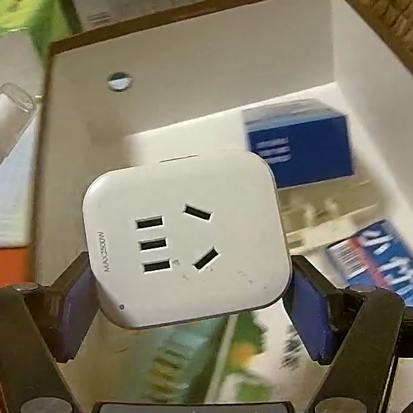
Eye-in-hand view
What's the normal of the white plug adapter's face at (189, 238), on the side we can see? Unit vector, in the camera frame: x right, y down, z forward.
[0.02, -0.18, -0.98]

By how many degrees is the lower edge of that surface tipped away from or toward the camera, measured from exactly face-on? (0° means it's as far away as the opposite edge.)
7 degrees toward

